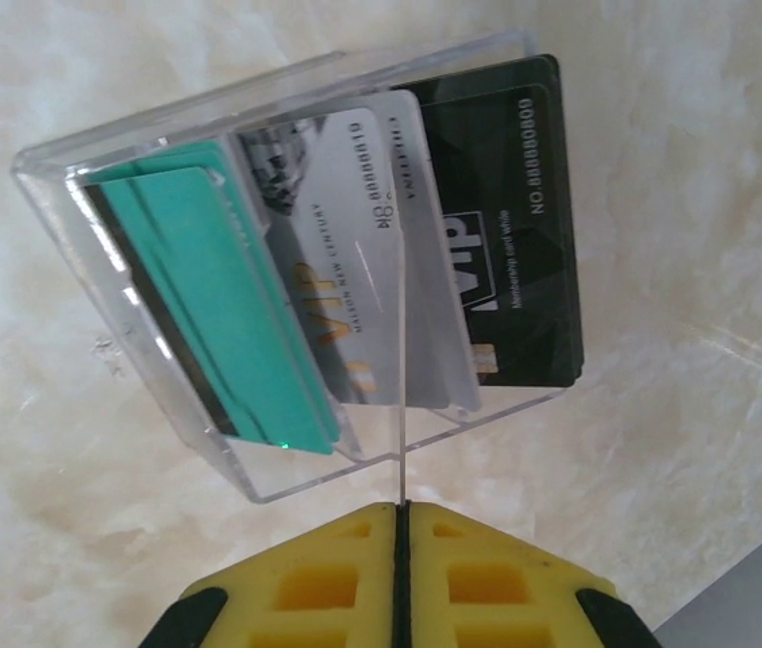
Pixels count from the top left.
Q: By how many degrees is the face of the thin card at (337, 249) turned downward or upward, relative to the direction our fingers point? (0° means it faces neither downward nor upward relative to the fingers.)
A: downward by 11 degrees
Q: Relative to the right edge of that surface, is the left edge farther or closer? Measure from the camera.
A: farther
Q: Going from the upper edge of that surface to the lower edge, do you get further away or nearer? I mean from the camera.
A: further away
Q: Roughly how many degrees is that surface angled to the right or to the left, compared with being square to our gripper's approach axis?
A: to the left by 17 degrees
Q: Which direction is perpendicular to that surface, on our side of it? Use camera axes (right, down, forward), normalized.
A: (-0.31, 0.57, -0.76)
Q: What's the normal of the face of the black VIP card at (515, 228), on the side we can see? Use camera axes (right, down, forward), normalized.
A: (-0.33, 0.56, -0.76)
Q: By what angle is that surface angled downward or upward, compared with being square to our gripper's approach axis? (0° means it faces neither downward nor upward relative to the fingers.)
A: downward by 11 degrees
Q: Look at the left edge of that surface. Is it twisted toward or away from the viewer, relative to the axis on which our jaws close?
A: away from the viewer
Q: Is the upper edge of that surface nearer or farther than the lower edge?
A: nearer
